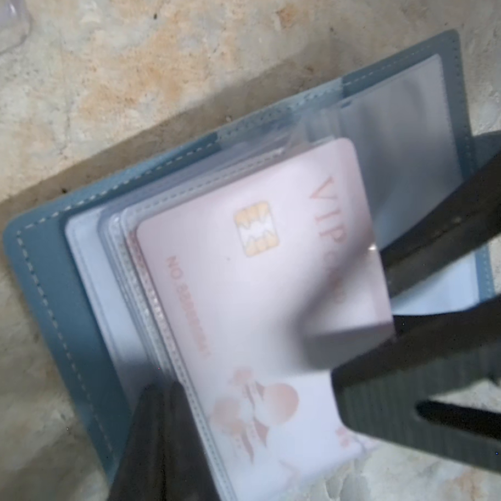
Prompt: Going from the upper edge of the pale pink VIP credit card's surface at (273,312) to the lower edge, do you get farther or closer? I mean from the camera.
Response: farther

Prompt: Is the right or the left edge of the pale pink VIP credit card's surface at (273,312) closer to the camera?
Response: the left edge

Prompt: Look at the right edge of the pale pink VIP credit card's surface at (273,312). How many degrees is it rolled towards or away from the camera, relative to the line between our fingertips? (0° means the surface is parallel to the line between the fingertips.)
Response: away from the camera by 6 degrees

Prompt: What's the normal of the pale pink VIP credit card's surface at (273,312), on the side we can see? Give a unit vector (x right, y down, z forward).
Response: x=0.34, y=0.33, z=-0.88

